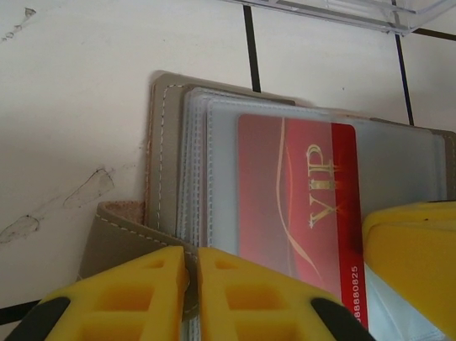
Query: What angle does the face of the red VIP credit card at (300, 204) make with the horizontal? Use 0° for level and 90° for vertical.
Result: 2°
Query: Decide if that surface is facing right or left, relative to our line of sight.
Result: Right
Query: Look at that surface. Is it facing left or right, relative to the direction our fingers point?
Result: Right
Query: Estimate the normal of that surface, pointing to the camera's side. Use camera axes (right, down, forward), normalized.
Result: (0.52, -0.06, -0.85)
